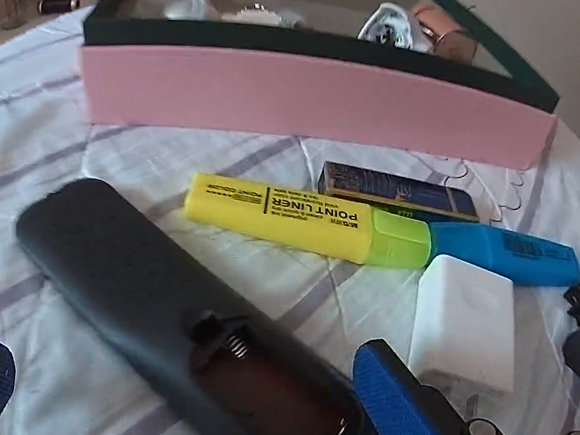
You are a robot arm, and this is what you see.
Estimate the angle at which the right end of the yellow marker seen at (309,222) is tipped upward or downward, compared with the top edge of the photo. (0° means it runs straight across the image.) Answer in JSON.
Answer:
{"direction": "down", "degrees": 14}
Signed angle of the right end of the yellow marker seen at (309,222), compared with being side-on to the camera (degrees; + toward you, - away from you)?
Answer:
-6
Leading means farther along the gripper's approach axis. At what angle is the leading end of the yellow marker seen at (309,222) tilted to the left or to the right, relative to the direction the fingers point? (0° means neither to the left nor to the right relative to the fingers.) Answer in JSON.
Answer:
{"direction": "left", "degrees": 74}
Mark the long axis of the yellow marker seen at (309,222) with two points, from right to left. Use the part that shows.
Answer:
(430,253) and (186,193)
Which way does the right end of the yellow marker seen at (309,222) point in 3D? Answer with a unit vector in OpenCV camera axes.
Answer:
[0.97, 0.23, 0.05]
